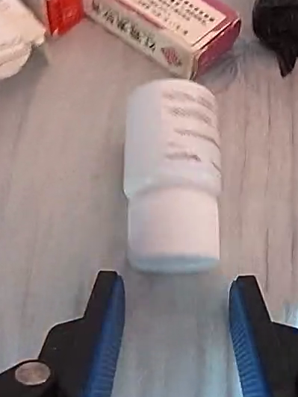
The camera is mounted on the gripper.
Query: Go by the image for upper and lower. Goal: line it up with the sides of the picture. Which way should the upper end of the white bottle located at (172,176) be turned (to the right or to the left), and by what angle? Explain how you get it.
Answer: Ends: upper (168,79); lower (175,273)
Result: turn it 2° right
